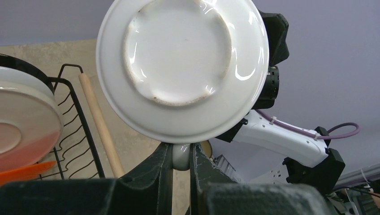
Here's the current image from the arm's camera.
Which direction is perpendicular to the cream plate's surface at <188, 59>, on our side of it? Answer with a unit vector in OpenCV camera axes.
(-0.08, 0.07, -0.99)

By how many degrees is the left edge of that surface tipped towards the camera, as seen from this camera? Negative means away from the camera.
-5

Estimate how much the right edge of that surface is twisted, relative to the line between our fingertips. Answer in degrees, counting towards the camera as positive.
4

